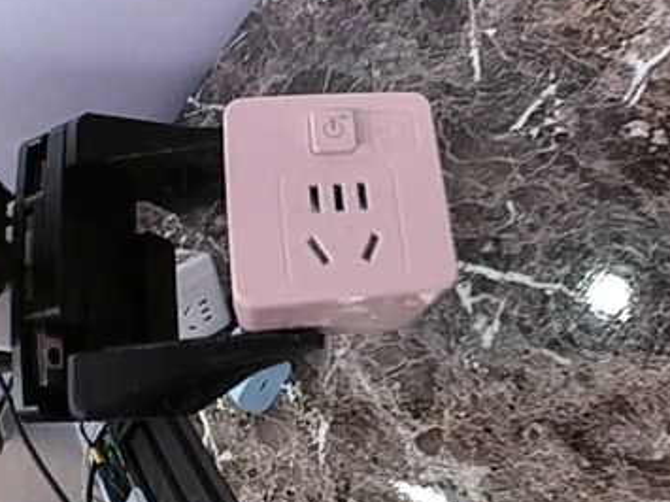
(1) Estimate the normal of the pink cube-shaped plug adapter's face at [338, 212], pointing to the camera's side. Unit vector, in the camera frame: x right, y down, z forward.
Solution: [0.10, -0.28, -0.96]
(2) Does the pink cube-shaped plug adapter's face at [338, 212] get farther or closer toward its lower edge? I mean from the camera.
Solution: Closer.
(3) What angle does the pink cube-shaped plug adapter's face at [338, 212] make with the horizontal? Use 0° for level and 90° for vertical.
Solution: 48 deg.
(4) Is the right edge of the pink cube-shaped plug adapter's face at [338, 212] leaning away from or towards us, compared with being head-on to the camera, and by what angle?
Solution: Away by 6 deg.
